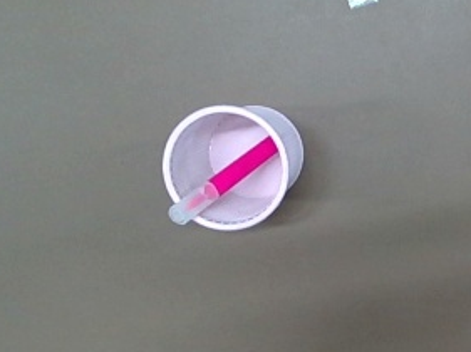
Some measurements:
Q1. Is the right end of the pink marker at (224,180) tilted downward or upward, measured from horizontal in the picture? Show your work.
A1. Ends: right (274,142); left (172,220)
Result: Up.

